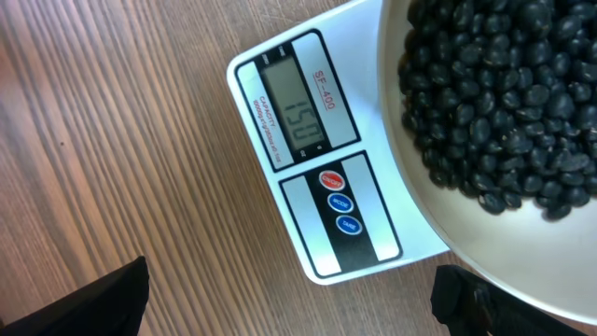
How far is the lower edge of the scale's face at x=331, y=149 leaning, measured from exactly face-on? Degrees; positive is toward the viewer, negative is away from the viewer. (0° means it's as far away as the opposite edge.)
-6
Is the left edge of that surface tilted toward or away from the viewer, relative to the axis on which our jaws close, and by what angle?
Away by 11°
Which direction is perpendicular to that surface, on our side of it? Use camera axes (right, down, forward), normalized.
x=-0.18, y=0.16, z=-0.97
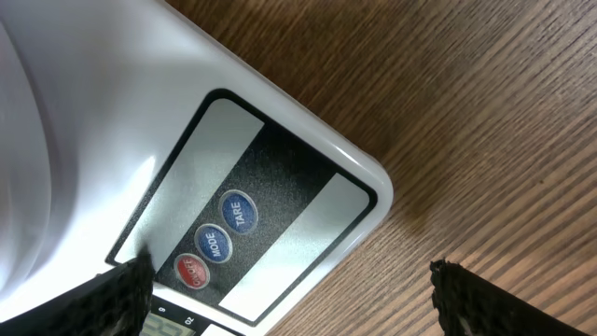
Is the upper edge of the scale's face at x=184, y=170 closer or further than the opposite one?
Closer
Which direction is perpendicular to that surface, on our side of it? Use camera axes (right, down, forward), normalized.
x=0.04, y=0.41, z=-0.91
